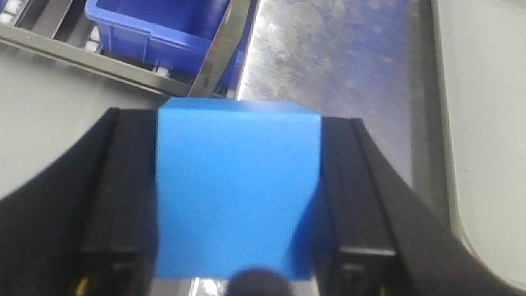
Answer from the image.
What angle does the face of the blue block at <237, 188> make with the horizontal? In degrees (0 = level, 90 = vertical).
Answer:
38 degrees
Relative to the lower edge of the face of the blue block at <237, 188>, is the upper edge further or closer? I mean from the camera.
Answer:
closer
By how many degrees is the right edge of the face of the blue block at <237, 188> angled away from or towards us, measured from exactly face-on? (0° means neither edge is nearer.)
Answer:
4 degrees away
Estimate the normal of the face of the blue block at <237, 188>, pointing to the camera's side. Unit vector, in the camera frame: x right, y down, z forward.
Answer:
(0.12, 0.24, -0.96)
